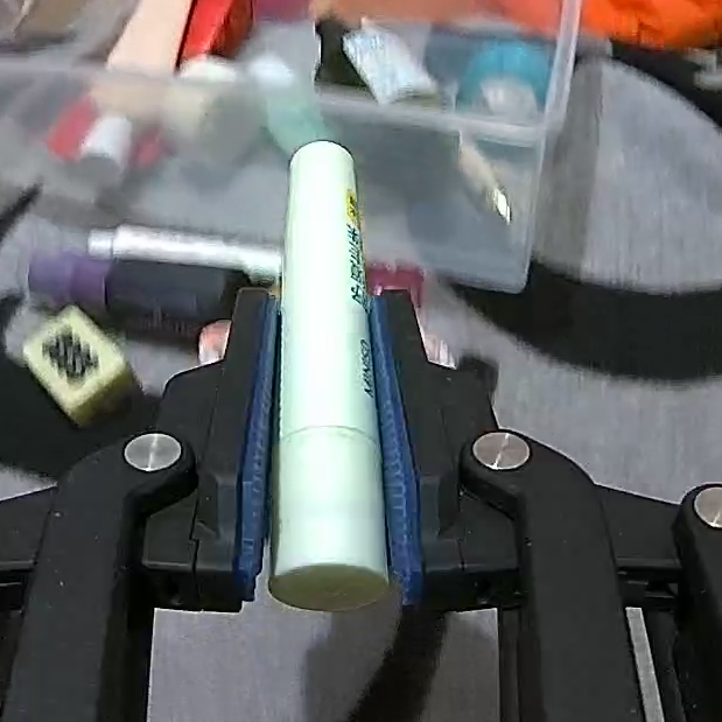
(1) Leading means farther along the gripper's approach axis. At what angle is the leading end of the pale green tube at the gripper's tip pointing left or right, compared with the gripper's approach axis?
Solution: 0°
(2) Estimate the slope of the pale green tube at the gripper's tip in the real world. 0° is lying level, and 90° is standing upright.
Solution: 11°
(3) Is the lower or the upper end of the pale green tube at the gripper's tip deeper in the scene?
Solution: the upper end
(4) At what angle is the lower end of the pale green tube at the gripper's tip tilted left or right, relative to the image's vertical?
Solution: 1° right
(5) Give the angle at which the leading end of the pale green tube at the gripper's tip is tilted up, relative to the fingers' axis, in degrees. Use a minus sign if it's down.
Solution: 13
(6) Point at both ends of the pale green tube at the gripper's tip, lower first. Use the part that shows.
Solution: column 325, row 613 and column 321, row 139
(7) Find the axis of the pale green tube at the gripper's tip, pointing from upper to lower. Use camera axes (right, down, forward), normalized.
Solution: [0.05, 0.72, -0.69]
